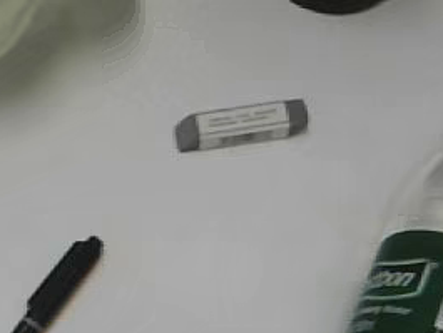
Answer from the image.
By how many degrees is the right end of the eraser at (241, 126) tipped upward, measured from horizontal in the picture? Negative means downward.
9
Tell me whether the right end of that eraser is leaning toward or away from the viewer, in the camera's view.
Away
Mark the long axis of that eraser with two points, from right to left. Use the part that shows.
(307, 115) and (175, 137)
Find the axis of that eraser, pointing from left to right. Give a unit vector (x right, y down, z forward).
x=0.97, y=-0.16, z=0.18
